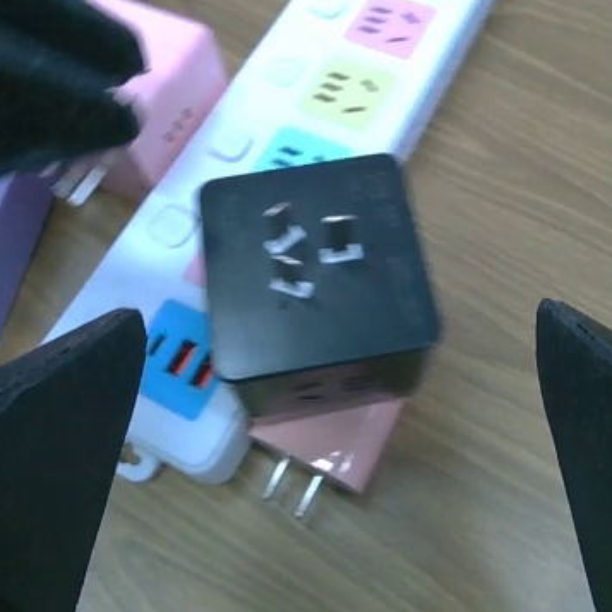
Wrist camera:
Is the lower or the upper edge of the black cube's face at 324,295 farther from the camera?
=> upper
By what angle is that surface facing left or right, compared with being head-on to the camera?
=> left by 5°
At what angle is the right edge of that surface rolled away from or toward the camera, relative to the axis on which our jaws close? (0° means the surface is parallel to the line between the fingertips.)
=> toward by 2°
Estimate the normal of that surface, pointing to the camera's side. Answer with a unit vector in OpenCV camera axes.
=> (-0.11, -0.35, -0.93)
